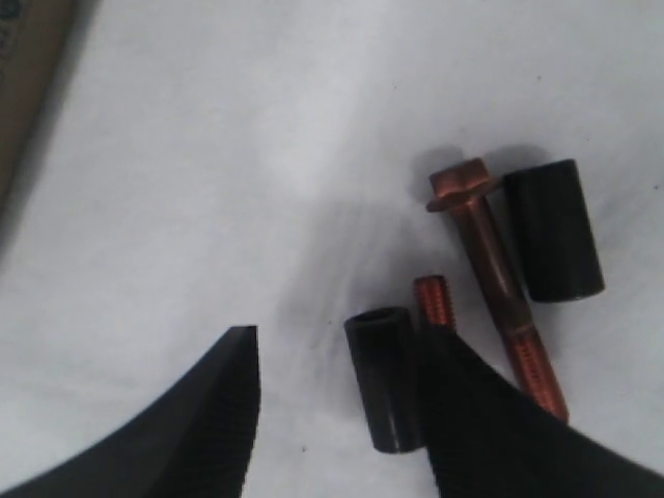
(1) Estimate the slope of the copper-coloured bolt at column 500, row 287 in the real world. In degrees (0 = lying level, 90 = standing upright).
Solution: 1 degree
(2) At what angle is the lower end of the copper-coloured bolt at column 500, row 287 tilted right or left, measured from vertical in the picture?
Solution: 21 degrees right
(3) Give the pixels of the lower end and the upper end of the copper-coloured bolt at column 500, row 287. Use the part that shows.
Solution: column 553, row 423 and column 454, row 166
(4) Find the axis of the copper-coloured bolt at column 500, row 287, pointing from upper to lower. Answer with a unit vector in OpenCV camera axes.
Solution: (0.36, 0.93, 0.06)
